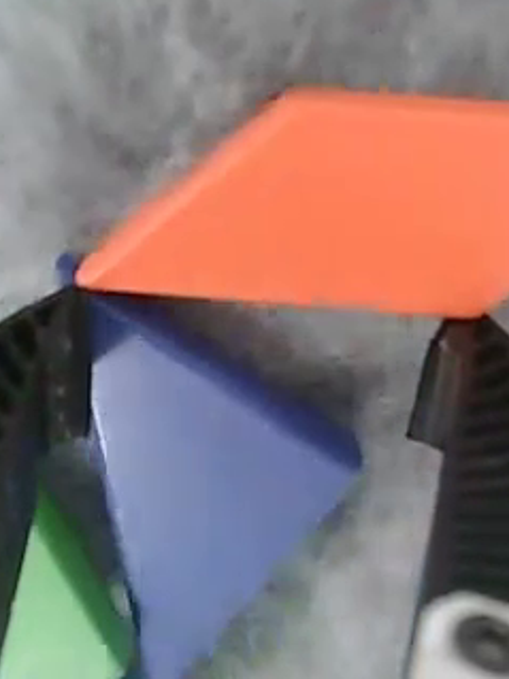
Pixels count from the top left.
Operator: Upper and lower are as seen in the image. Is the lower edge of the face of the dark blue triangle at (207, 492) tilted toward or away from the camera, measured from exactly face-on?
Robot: away
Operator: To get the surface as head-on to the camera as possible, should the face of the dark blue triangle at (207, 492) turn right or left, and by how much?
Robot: turn it 3 degrees right
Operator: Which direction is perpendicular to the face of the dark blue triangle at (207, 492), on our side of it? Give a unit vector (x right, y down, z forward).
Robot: x=0.00, y=0.47, z=-0.88
